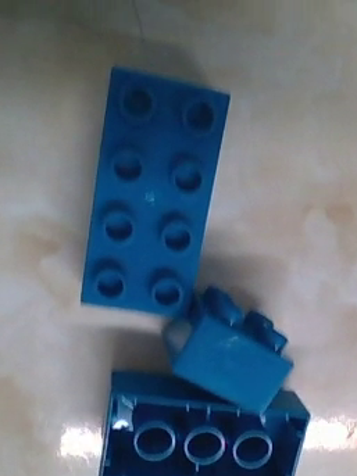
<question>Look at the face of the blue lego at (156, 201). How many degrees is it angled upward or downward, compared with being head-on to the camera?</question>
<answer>Downward by 5 degrees.</answer>
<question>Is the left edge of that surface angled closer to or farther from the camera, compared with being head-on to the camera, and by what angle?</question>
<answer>Closer to the camera by 4 degrees.</answer>
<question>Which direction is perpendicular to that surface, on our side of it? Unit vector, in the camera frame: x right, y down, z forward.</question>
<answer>x=0.10, y=0.15, z=-0.98</answer>
